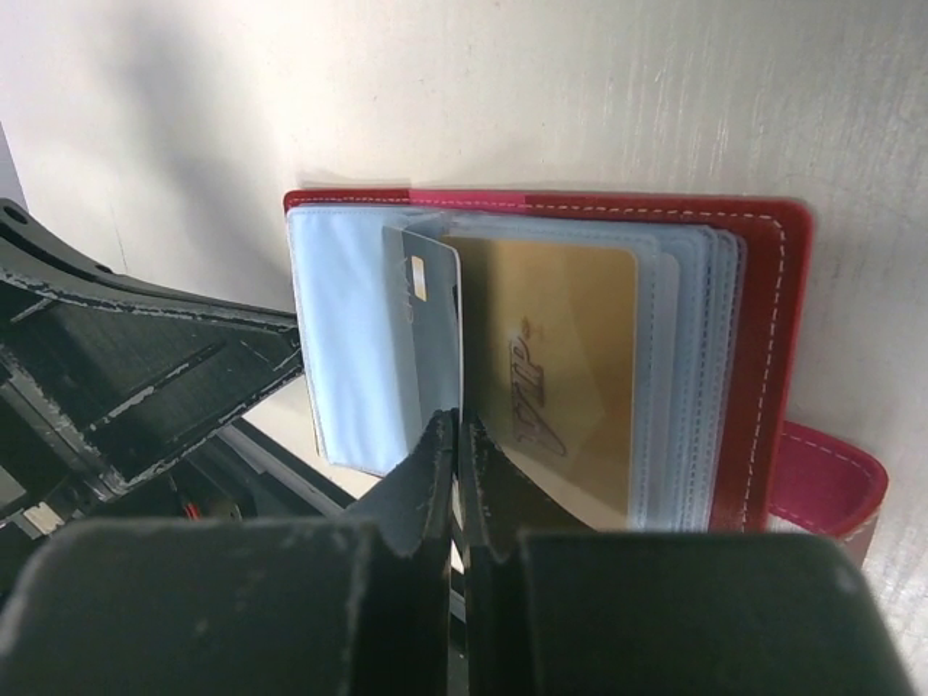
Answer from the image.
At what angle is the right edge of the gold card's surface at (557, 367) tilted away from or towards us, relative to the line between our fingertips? towards by 39 deg
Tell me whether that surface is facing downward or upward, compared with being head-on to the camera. down
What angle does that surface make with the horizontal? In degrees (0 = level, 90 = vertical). 0 deg
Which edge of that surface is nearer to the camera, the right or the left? right
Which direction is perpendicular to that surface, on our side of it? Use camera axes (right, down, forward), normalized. (-0.63, 0.29, -0.72)
